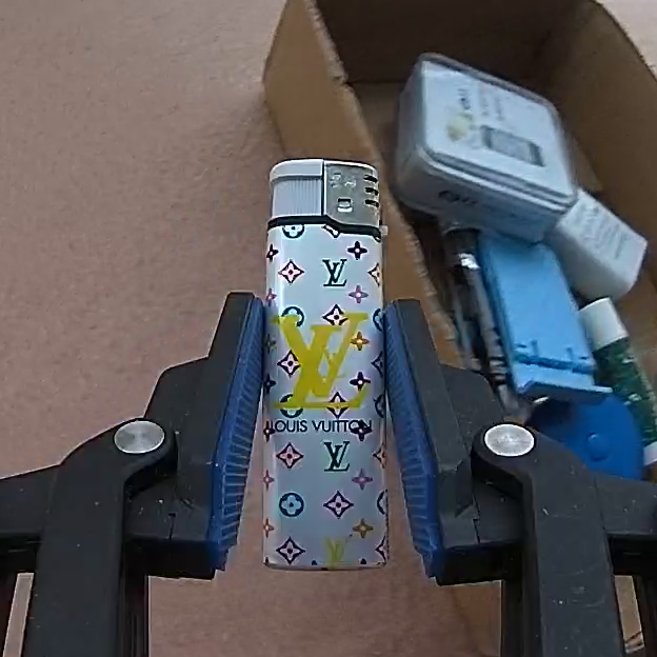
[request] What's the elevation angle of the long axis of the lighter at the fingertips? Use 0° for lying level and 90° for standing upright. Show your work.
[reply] Ends: upper (329, 159); lower (324, 569)
Axis, lower to upper (right, down, forward): x=0.01, y=-0.97, z=0.23
Up: x=0.28, y=-0.40, z=-0.88
Result: 11 degrees.
